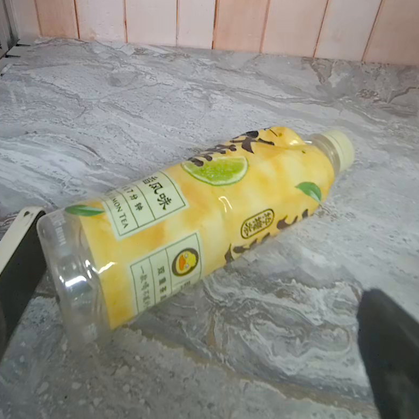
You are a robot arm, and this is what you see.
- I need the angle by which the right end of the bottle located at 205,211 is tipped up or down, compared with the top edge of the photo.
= Up by 28 degrees.
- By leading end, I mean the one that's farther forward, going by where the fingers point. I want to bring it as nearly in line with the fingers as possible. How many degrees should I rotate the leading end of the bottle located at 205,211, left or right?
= Turn it left by 58 degrees.
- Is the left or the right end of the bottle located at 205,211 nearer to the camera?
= The left end.
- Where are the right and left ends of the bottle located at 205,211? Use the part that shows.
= 347,136 and 54,291
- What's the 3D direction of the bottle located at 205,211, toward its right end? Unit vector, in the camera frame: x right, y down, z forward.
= x=0.81, y=-0.39, z=0.44
